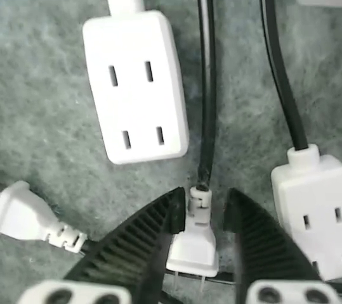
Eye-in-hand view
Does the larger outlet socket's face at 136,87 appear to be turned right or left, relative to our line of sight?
left
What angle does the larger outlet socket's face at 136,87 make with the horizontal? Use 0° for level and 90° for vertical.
3°
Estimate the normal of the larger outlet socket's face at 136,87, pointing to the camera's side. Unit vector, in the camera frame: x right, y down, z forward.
x=-0.15, y=0.28, z=-0.95
